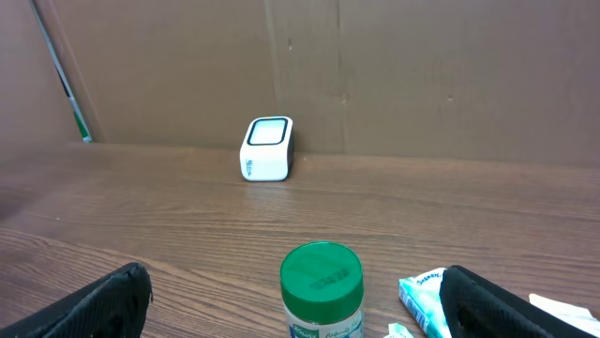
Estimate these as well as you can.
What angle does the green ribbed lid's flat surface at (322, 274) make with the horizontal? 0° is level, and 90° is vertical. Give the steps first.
Normal (right, down, forward): [-0.10, -0.88, -0.47]
Up: [-0.10, -0.90, -0.43]
Result: 3°

